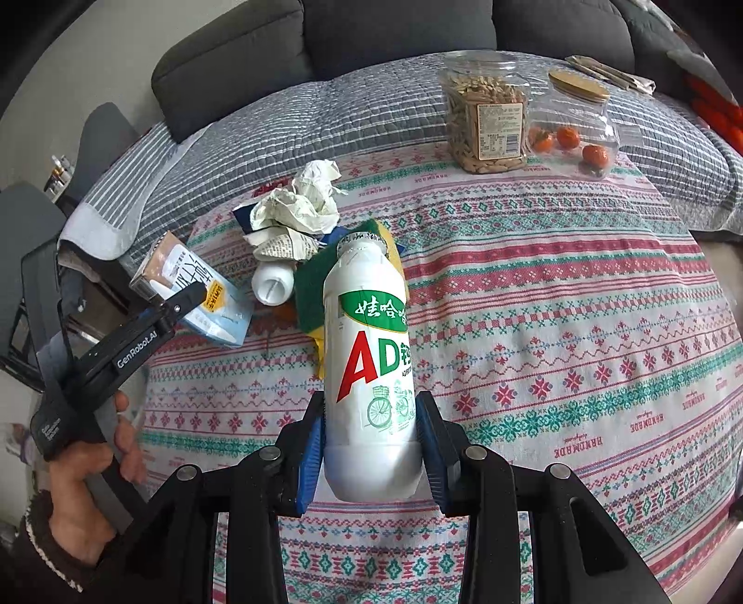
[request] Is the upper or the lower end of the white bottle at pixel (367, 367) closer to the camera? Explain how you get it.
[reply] Ends: upper (360, 232); lower (374, 501)
Axis, lower to upper (right, down, forward): [-0.05, -0.89, 0.45]
Result: lower
